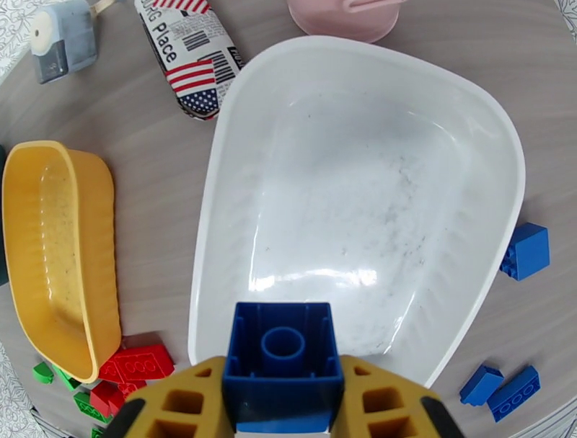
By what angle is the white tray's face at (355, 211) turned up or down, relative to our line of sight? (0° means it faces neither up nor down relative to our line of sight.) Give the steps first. Normal (right, down, forward): x=-0.12, y=0.15, z=-0.98
Result: down by 7 deg
